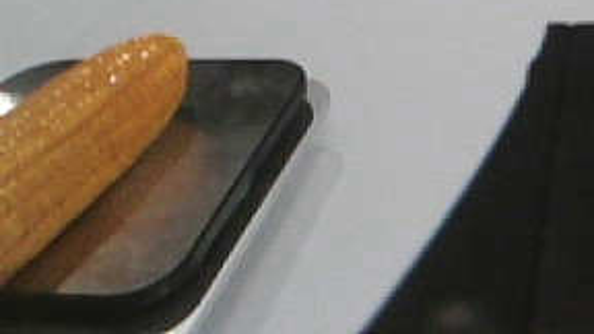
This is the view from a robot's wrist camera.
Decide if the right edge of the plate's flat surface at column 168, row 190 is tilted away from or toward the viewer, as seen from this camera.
toward
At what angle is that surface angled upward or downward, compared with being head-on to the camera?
up by 54°
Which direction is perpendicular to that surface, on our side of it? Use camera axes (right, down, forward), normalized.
[-0.19, -0.79, -0.58]
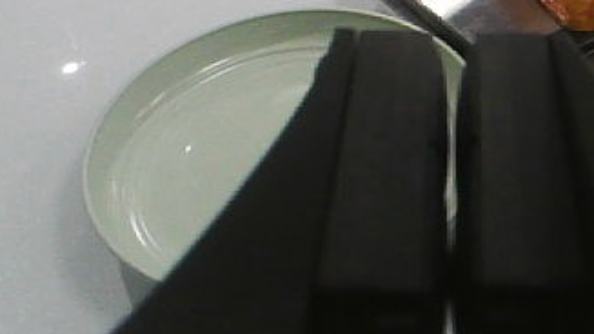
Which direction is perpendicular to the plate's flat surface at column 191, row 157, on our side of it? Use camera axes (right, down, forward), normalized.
[0.03, -0.71, -0.71]
